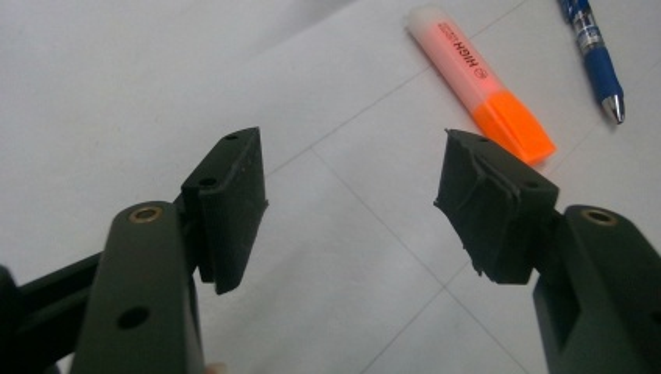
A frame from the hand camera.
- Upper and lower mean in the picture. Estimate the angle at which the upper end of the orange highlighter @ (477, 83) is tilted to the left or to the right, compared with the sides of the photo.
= to the left by 39 degrees
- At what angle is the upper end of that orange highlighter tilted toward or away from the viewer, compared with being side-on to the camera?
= away from the viewer by 26 degrees
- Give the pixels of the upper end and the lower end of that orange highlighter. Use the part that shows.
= (415, 7) and (539, 161)
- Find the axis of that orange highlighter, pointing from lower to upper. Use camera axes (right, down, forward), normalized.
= (-0.41, -0.83, 0.39)
